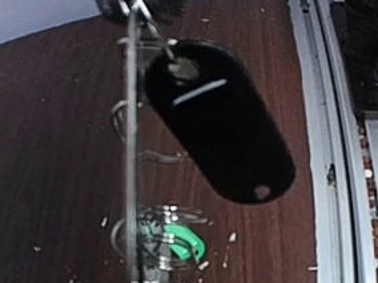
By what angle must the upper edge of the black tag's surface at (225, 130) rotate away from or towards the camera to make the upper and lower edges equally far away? turn it 36 degrees away from the camera
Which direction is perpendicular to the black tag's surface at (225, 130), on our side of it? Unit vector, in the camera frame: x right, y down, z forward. x=0.08, y=0.60, z=-0.80
